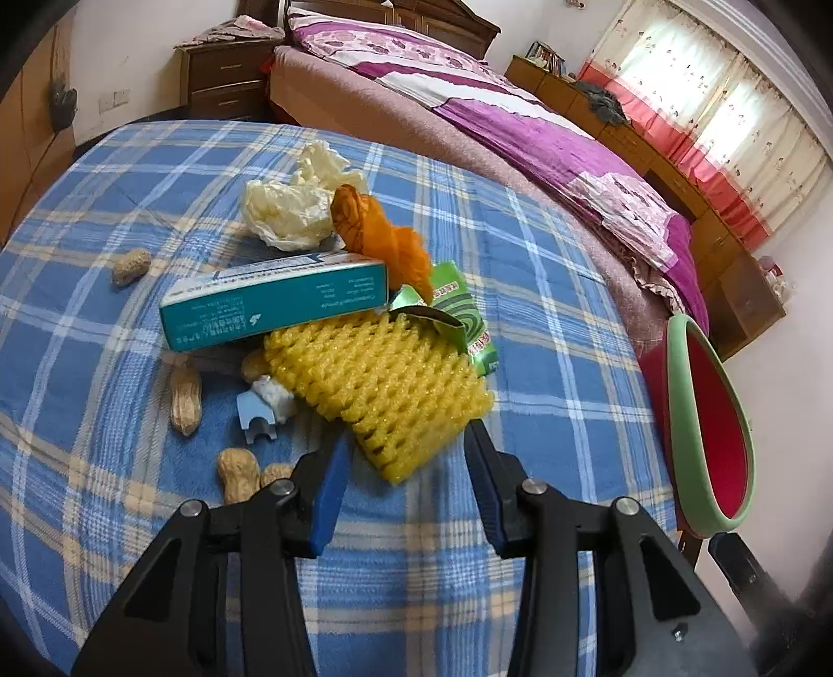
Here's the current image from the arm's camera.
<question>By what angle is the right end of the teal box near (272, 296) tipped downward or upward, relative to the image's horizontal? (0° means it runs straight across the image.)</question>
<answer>upward by 12 deg</answer>
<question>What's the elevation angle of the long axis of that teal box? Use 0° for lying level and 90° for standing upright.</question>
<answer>2 deg</answer>
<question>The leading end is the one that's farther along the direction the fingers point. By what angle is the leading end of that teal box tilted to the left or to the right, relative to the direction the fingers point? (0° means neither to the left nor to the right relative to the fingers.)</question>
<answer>to the right by 60 deg</answer>
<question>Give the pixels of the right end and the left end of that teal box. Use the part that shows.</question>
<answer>(387, 276) and (161, 323)</answer>
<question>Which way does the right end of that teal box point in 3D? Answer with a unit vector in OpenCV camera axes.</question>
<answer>x=0.85, y=-0.22, z=0.48</answer>
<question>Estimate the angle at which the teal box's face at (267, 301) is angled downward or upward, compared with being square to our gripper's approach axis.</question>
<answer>downward by 6 deg</answer>
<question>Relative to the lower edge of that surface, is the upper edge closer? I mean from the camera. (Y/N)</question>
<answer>Y</answer>
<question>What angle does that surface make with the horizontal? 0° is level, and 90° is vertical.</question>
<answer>50 deg</answer>
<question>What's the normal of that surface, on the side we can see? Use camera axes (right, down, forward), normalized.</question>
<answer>x=0.53, y=0.31, z=-0.79</answer>
